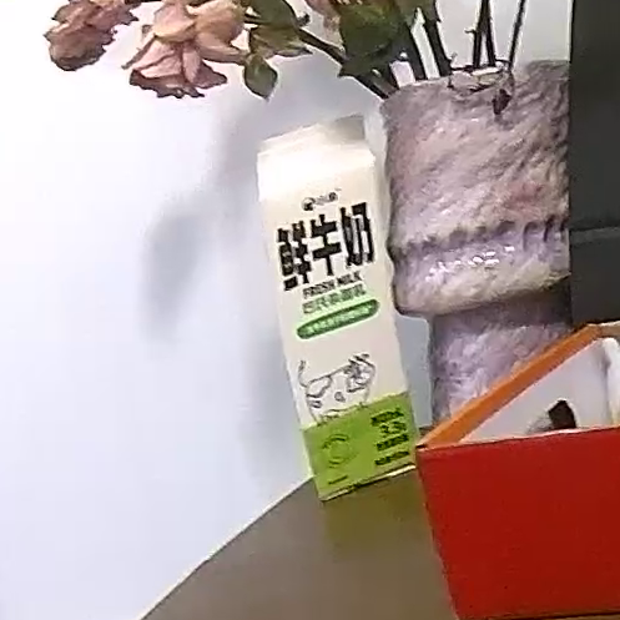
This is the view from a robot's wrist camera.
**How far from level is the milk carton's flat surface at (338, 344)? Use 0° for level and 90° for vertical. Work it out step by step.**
Normal (right, down, forward): [0.03, 0.04, -1.00]
Up: [-0.23, -0.97, -0.06]
Result: 89 degrees

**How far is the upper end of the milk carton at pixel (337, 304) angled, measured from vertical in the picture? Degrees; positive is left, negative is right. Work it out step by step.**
Ends: upper (325, 121); lower (366, 487)
Result: 6

